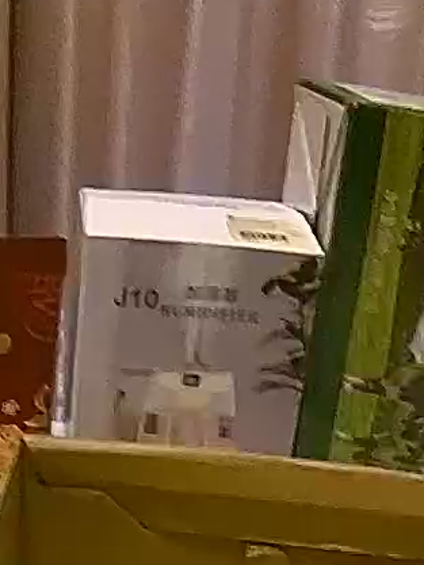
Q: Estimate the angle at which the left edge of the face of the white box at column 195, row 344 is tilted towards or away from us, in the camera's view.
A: towards by 8°
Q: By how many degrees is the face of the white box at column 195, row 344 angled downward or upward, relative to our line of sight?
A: down by 20°
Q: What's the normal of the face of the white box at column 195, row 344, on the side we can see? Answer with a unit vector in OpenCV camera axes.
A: [0.14, 0.29, -0.95]
